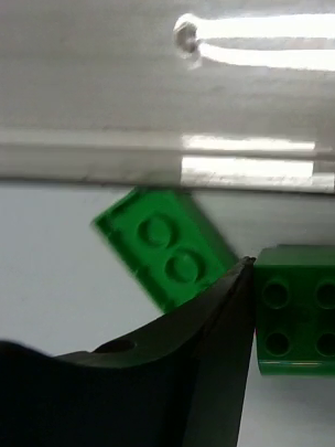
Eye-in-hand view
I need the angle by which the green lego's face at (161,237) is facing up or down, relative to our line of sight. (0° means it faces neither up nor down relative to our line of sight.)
down by 21 degrees

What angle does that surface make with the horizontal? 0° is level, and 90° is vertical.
3 degrees

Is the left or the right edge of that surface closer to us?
right

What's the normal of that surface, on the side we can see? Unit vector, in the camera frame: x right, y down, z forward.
[-0.36, 0.30, -0.88]

